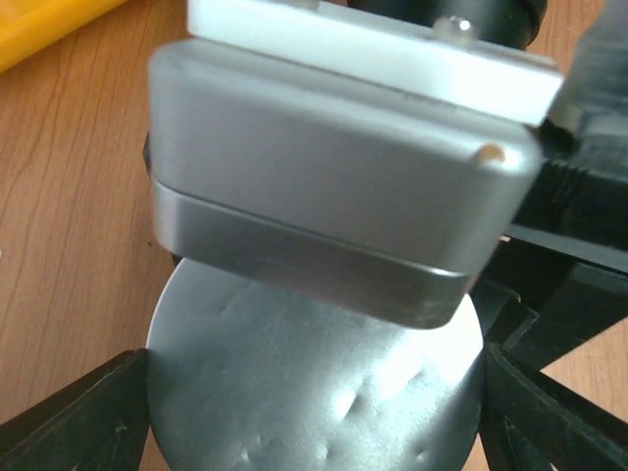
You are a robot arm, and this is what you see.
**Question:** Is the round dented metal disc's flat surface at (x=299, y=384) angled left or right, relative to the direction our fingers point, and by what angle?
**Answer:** Left by 3 degrees

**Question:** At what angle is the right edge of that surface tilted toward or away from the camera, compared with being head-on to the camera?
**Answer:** Toward the camera by 5 degrees

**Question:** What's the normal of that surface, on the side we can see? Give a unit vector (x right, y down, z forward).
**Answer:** [-0.04, -0.26, -0.96]

